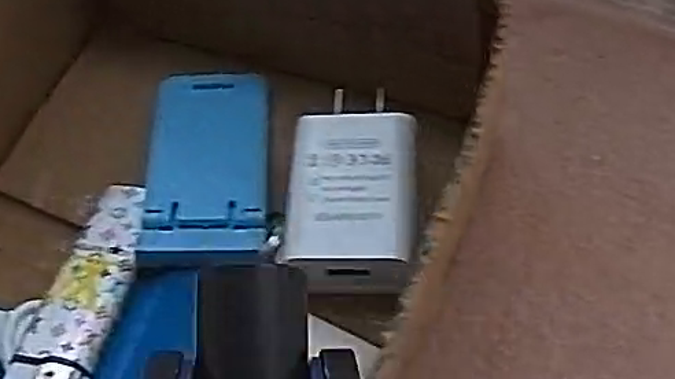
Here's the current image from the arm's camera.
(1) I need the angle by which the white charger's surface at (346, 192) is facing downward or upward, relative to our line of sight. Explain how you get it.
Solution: Normal (right, down, forward): x=-0.15, y=-0.50, z=-0.85
Result: Upward by 30°.
